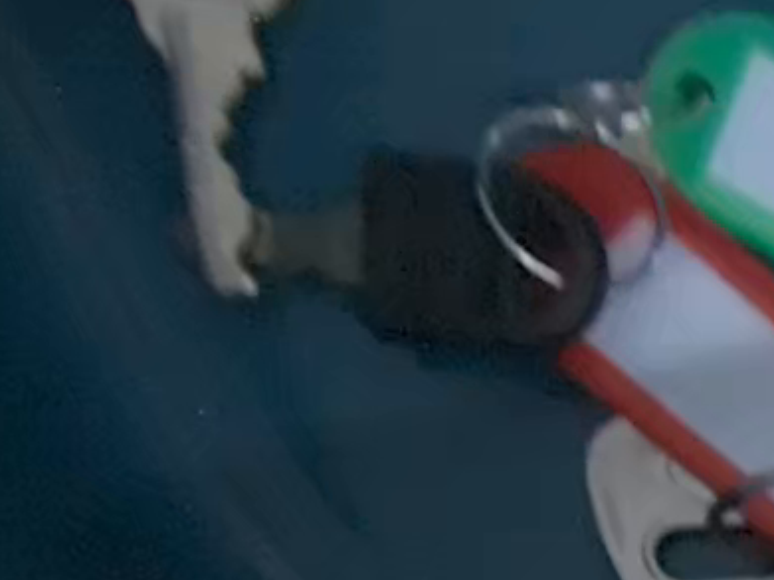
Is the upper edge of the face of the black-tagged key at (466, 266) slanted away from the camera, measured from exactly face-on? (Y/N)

Y

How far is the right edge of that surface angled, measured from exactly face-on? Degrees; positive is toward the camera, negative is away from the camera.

31

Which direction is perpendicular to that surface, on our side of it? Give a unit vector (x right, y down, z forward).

[-0.51, -0.34, -0.79]

